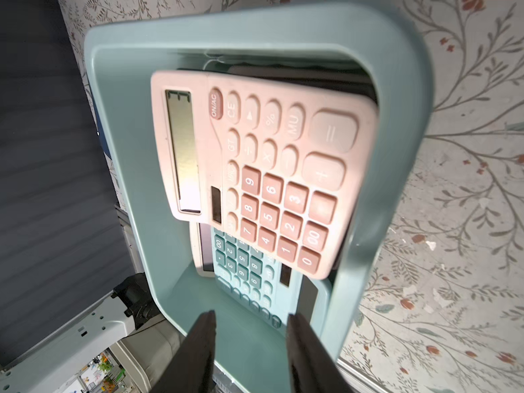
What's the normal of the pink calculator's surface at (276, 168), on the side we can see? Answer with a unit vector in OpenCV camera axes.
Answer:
(-0.53, 0.44, -0.72)
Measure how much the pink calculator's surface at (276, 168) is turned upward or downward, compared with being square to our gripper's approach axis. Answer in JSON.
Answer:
{"direction": "down", "degrees": 6}
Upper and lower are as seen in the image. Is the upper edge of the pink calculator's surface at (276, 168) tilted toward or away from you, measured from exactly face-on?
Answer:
Toward
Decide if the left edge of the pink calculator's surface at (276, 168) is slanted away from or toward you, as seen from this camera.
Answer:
Away
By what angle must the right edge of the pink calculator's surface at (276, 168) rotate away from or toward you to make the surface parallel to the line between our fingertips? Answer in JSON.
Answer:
{"turn": "away", "degrees": 34}
